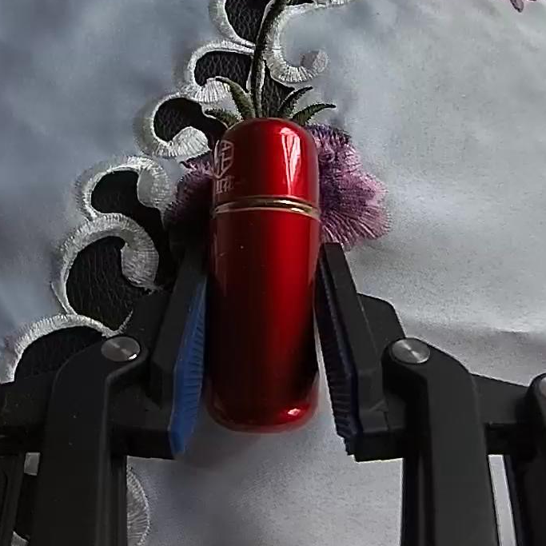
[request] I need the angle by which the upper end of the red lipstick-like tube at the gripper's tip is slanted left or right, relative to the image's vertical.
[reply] 1 deg right
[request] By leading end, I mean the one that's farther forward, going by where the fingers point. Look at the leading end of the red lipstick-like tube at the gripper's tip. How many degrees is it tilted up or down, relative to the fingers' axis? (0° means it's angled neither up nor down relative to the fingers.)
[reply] 58 deg up
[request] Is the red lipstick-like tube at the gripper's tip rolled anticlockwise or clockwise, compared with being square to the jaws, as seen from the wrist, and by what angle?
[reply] 1 deg clockwise
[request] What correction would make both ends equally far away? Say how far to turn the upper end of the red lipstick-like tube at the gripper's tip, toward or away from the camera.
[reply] turn it 1 deg away from the camera
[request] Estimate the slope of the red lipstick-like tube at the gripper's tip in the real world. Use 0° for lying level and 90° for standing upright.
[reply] 12 deg
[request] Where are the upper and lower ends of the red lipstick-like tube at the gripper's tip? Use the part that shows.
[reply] [267, 118] and [261, 431]
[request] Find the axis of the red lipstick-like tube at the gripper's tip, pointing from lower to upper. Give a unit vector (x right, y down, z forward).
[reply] [0.02, -1.00, 0.00]
